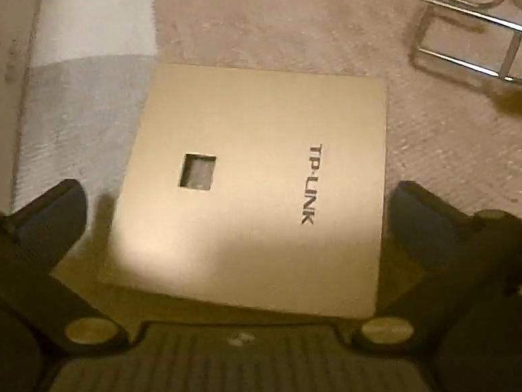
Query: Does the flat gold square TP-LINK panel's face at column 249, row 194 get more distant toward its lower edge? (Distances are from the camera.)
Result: No.
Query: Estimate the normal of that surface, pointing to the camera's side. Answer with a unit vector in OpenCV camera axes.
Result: [-0.10, -0.33, -0.94]
